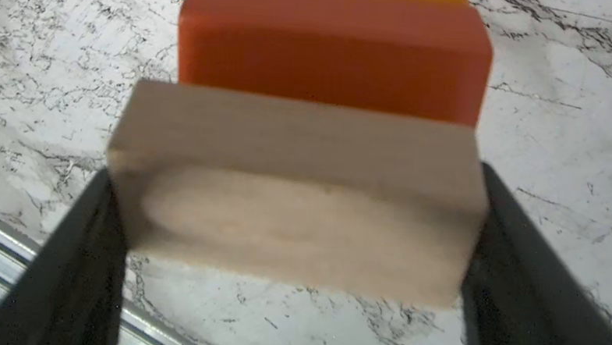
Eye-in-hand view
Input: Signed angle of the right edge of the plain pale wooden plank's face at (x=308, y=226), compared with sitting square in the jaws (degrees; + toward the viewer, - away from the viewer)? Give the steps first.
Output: Normal (right, down, forward): [-0.08, 0.76, -0.64]
Line between the fingertips: [1.00, -0.01, 0.02]
Result: 6
